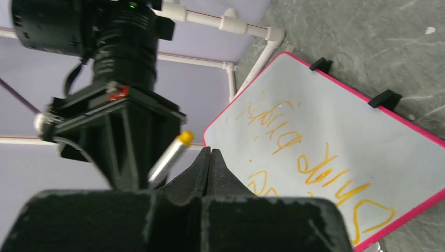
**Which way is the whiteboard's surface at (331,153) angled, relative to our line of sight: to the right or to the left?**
Left.

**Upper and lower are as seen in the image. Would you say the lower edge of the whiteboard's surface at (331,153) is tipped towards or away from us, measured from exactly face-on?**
Towards.

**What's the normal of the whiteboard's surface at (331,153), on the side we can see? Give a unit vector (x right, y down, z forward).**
x=-0.69, y=-0.50, z=-0.52

